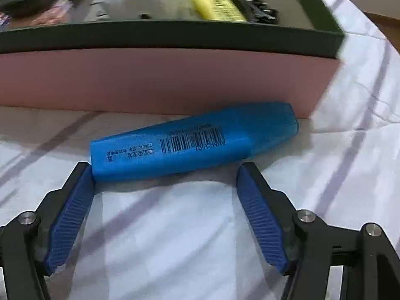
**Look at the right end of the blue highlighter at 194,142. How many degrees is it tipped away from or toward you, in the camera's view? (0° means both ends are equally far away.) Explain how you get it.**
Ends: right 295,114; left 90,165
Axis, left to right (right, down, forward): [0.96, -0.24, 0.15]
Result: away by 9°

